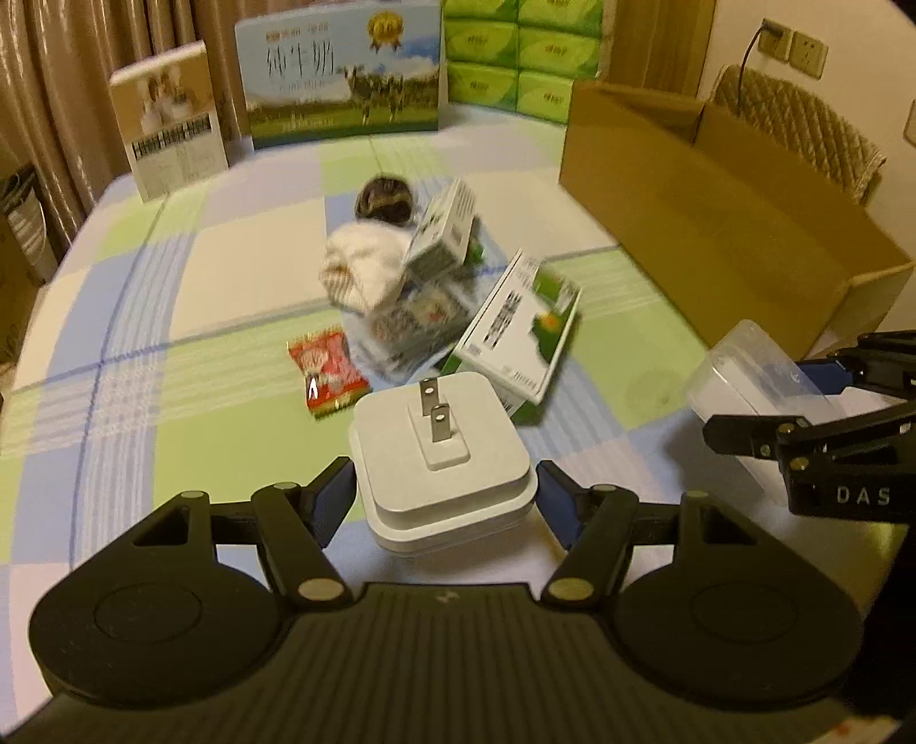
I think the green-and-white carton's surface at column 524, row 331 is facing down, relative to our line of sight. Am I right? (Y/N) N
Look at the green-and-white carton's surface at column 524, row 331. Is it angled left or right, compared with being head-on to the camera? Right.
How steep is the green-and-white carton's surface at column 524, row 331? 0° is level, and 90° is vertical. 16°.
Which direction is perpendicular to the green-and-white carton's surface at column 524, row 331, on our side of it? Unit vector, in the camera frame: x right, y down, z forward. (0.31, -0.50, -0.81)
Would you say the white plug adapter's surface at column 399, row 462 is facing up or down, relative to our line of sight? Up.
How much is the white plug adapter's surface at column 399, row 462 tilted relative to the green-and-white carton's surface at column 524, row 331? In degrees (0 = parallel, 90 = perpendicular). 21°.
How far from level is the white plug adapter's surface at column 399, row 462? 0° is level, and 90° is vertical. 7°.
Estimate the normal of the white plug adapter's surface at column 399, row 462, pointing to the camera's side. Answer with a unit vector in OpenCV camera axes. (0.03, -0.70, -0.71)
